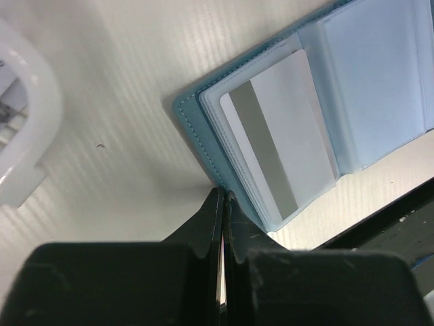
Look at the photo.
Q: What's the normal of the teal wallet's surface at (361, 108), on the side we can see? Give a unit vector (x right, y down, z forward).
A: [0.28, 0.30, -0.91]
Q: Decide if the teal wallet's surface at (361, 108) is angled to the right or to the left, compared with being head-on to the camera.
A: to the right
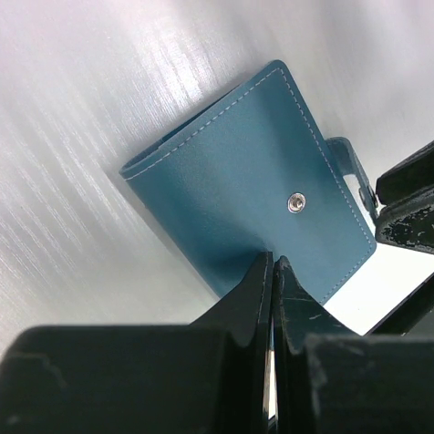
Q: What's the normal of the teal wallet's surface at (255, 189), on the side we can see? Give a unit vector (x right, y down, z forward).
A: [0.33, 0.22, -0.92]
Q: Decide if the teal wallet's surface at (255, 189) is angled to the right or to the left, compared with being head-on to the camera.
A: to the right
